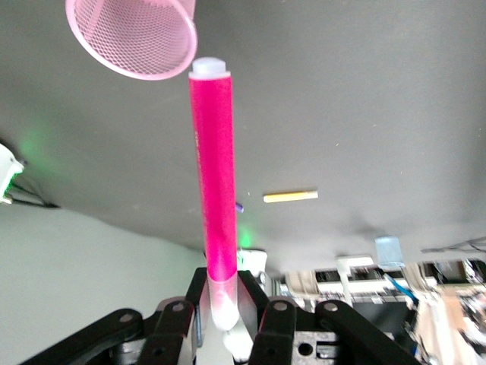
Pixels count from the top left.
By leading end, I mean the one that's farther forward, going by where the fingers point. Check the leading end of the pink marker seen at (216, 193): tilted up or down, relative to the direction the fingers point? Down
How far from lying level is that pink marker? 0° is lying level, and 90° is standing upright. 30°
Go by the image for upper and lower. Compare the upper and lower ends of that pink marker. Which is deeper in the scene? The lower end
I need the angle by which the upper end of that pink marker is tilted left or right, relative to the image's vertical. Left by 4°
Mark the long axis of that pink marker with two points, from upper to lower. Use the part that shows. (208, 58) and (225, 330)
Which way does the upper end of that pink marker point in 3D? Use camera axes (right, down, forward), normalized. (0.00, -0.83, -0.56)
